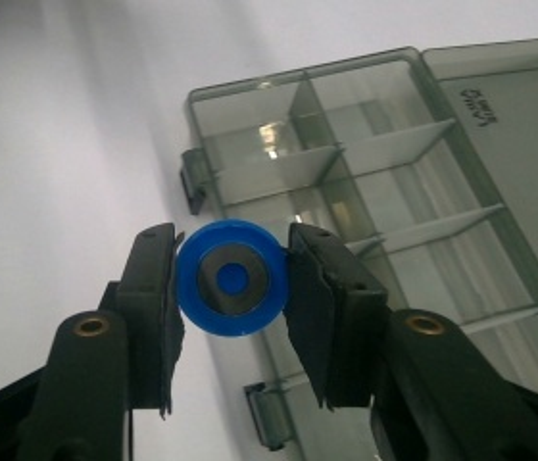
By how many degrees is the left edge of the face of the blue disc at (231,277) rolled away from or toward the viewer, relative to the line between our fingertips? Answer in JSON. {"direction": "away", "degrees": 1}
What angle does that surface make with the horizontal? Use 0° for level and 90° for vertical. 23°
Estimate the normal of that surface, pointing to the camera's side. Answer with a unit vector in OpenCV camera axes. (0.16, 0.06, -0.99)
